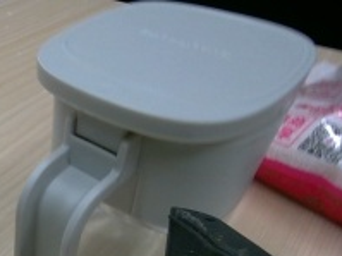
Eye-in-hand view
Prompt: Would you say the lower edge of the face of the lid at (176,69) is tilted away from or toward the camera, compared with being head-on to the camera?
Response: toward

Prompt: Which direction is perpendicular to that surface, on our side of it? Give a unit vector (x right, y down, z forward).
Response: [0.23, -0.81, -0.53]

